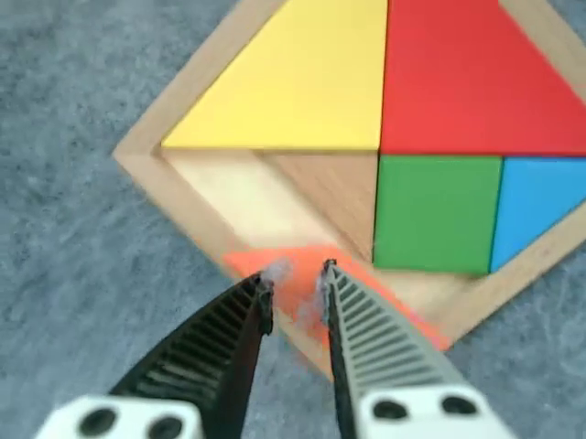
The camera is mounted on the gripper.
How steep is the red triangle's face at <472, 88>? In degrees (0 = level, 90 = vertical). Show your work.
Normal (right, down, forward): (-0.12, 0.23, -0.97)
Up: (-0.10, 0.21, -0.97)
Result: 2 degrees
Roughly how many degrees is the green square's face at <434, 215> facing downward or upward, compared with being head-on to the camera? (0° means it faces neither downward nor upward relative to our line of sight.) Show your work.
Normal (right, down, forward): (-0.12, 0.25, -0.96)
Result: down by 14 degrees
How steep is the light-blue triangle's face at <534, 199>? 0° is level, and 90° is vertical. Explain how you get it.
Normal (right, down, forward): (-0.17, 0.21, -0.96)
Up: (-0.10, 0.21, -0.97)
Result: 4 degrees
